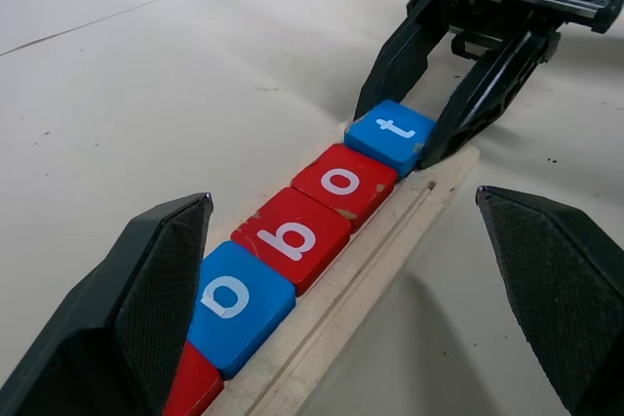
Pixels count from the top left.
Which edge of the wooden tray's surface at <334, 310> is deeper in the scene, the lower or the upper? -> Upper.
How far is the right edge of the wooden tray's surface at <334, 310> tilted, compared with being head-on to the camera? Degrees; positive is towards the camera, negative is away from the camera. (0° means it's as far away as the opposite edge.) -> -6
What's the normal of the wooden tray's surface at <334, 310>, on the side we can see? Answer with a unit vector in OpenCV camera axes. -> [0.05, -0.62, -0.78]
